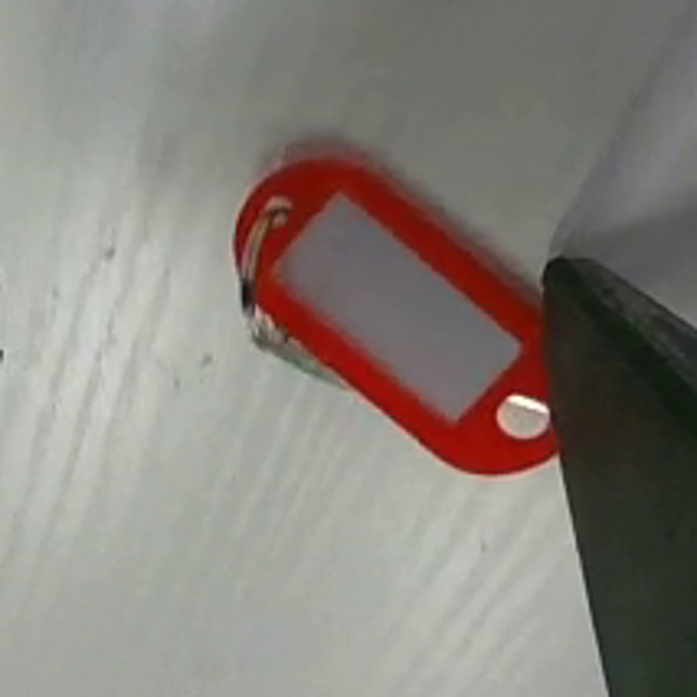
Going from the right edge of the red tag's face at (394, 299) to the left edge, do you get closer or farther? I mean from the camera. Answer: farther
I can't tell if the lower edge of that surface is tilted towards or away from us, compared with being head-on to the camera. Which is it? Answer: away
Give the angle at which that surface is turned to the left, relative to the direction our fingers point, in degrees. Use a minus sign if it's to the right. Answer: 22
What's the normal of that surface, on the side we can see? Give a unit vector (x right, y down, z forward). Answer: (-0.31, 0.61, -0.73)
